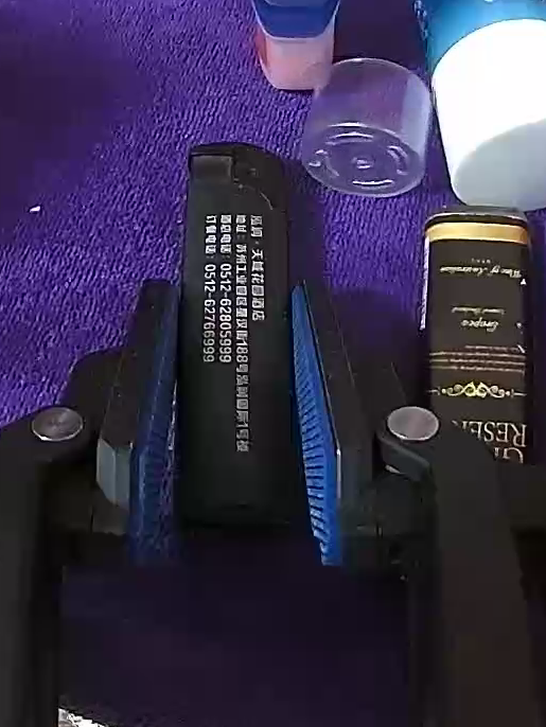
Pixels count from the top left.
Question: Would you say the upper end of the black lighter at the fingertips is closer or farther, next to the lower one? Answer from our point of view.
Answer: Farther.

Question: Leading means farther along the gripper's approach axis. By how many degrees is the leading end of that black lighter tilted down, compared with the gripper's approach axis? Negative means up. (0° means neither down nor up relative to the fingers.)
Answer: -38

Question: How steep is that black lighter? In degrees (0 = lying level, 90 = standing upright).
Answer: 0 degrees.

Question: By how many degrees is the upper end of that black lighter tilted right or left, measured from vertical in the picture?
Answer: 0 degrees.

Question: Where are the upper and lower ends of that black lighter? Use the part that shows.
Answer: (237, 144) and (235, 529)

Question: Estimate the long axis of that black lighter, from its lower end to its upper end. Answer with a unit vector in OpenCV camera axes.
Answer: (-0.02, -0.95, 0.30)

